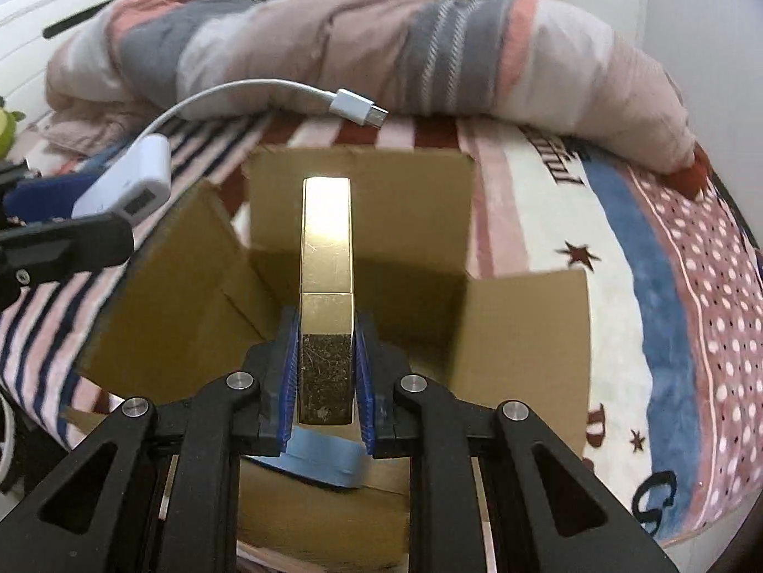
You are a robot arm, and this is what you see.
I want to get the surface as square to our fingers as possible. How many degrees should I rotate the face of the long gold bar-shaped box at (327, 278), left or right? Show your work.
Normal (right, down, forward): [0.23, -0.21, -0.95]
Fingers: [-0.17, -0.41, 0.90]
Result: Turn it left by 4 deg

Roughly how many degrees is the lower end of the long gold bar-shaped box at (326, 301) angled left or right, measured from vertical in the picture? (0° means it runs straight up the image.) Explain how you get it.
Ends: lower (325, 425); upper (326, 177)
Result: 0 deg

